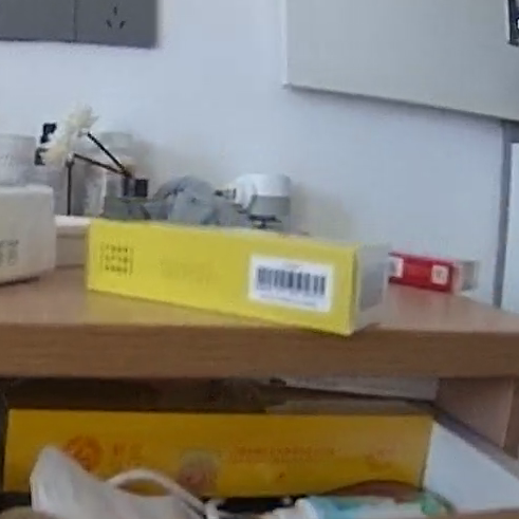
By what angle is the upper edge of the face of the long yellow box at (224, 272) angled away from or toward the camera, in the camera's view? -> toward by 4 degrees
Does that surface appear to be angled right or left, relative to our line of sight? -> left
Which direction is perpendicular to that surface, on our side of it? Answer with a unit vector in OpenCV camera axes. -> [-0.45, 0.04, -0.89]
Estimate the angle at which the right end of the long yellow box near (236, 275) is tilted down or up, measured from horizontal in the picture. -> down by 8 degrees
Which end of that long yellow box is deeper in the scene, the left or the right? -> left
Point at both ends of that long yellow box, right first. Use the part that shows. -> (387, 298) and (84, 255)
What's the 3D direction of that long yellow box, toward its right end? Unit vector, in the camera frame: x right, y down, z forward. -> [0.89, 0.10, -0.45]
